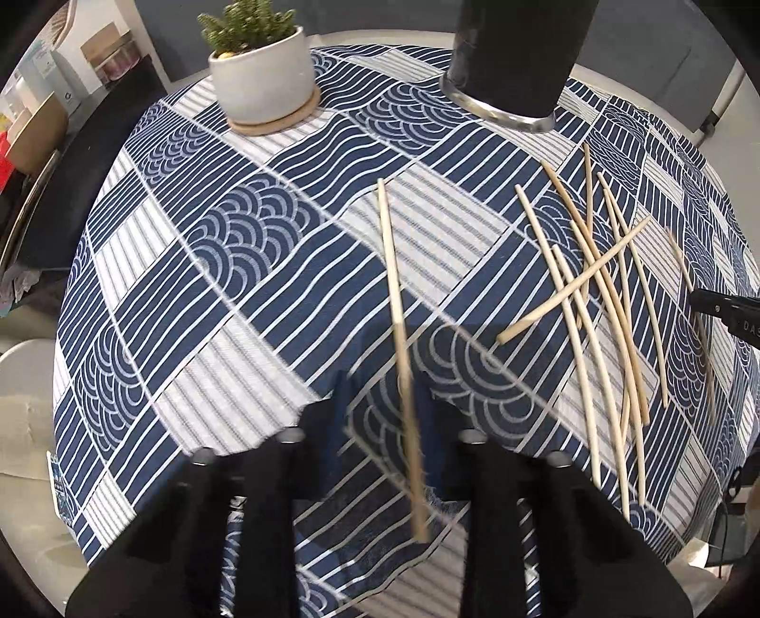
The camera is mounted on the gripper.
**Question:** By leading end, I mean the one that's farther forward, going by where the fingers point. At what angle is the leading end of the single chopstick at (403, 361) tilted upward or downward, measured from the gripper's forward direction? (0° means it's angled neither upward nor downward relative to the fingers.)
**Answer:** 56 degrees up

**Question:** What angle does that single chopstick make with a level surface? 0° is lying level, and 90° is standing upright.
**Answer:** 0 degrees

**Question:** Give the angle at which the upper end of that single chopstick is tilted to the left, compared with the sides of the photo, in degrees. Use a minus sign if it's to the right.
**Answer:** 7

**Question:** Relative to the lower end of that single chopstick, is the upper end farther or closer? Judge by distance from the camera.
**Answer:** Farther

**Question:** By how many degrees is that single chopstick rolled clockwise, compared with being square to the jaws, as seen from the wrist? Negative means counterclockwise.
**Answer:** -7

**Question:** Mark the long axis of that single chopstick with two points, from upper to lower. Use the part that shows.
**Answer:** (379, 179) and (421, 541)

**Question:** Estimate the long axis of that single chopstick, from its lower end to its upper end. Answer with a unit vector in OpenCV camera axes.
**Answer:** [-0.10, -0.94, 0.33]

